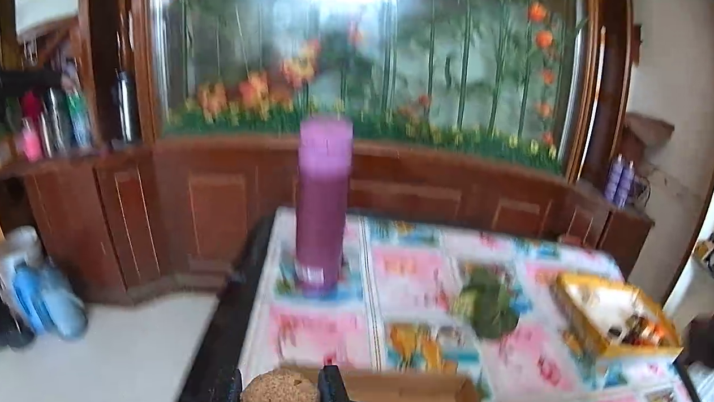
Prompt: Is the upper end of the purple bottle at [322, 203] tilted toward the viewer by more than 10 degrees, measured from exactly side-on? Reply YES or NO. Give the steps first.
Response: Ends: upper [327, 116]; lower [315, 292]
Axis, lower to upper (right, down, forward): x=0.12, y=-0.91, z=-0.40
Result: YES

